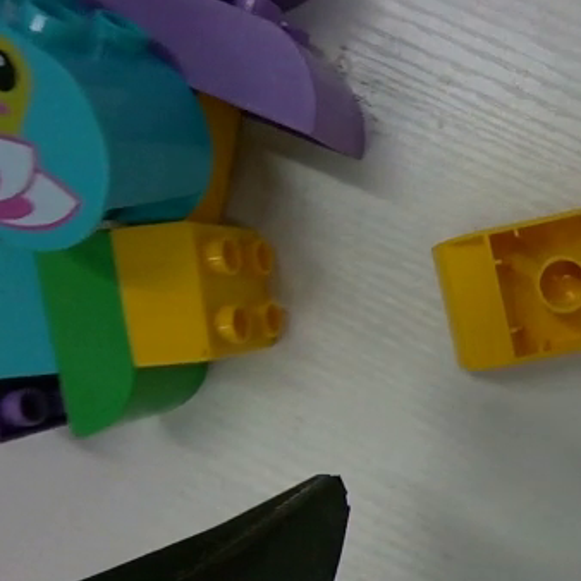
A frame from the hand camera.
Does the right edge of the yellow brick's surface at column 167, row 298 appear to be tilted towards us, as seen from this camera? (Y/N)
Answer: Y
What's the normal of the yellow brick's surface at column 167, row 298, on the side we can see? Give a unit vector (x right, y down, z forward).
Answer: [-0.38, 0.01, -0.92]
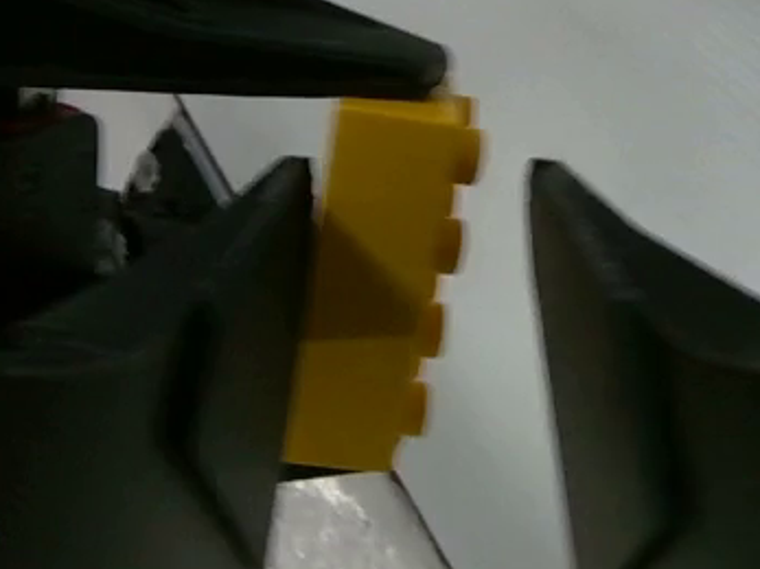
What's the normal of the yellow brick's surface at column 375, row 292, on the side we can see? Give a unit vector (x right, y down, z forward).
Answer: [-0.02, 0.49, -0.87]
